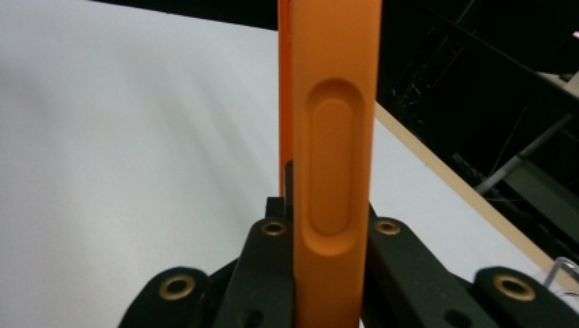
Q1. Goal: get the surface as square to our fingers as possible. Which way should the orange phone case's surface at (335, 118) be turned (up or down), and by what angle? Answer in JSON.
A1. {"turn": "up", "degrees": 1}

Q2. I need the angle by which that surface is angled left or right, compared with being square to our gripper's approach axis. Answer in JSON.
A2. {"direction": "left", "degrees": 1}

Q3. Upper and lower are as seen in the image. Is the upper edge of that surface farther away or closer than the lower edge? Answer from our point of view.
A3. closer

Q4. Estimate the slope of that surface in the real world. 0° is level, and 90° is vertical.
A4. 69°

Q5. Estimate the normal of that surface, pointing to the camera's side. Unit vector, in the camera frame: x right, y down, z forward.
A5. x=-0.01, y=0.33, z=-0.94

